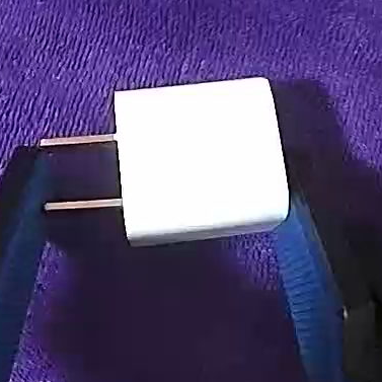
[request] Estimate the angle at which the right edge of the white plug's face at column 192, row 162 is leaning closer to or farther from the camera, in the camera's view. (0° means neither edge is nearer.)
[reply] 2 deg closer.
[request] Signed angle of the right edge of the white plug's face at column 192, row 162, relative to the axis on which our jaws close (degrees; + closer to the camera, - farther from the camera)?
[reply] 5
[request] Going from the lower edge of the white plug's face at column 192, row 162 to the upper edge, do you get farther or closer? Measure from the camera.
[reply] Farther.
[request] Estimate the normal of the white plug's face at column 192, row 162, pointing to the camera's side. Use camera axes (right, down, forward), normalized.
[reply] (-0.03, -0.17, -0.99)
